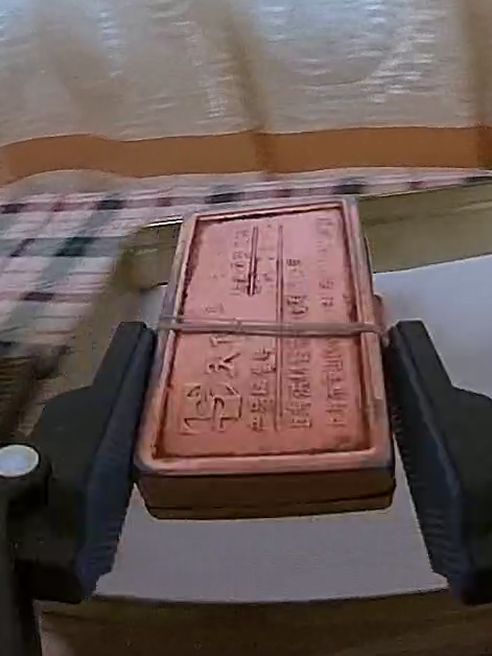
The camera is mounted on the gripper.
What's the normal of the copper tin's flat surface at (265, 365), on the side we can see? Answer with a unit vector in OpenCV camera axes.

(-0.11, -0.71, -0.70)

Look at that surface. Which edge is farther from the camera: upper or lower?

the upper edge

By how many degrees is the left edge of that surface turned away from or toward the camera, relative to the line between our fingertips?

6° away from the camera

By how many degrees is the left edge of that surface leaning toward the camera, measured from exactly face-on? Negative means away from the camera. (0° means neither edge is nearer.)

-7

